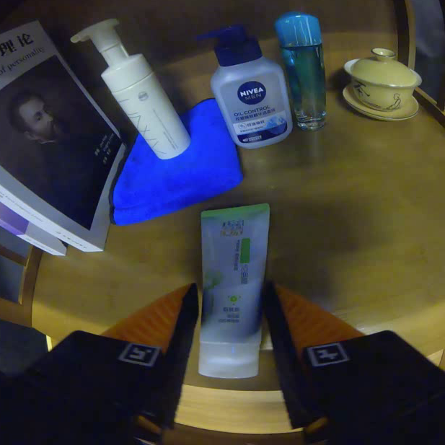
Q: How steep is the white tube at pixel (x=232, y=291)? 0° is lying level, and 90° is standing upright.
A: 1°.
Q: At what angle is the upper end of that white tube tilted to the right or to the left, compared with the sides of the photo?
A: Right by 2°.
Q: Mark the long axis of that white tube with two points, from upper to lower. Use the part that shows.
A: (x=235, y=202) and (x=229, y=378)
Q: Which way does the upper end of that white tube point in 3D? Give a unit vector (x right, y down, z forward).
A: (0.06, -0.90, 0.43)
